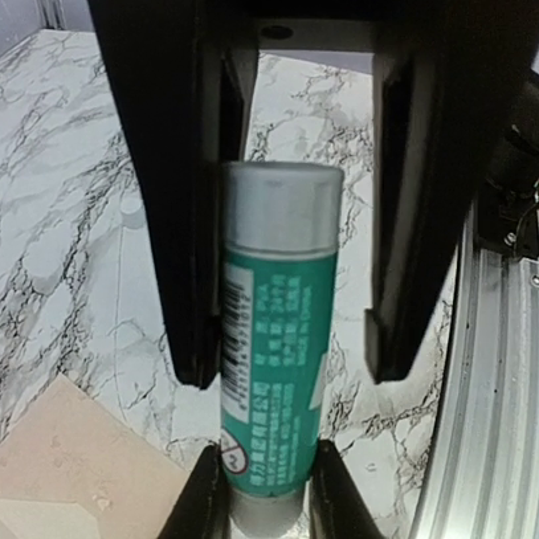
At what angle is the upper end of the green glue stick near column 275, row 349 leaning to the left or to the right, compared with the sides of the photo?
3° right.
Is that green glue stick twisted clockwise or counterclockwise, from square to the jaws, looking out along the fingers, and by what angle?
4° CW.
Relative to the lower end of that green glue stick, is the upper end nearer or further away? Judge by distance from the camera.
Nearer.
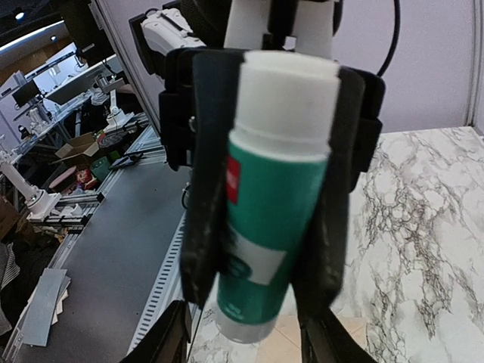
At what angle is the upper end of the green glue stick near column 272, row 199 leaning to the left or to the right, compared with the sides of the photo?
12° right.
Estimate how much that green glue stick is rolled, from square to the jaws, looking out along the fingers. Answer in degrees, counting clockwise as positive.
9
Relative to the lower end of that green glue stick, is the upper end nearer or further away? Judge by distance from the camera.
Nearer.
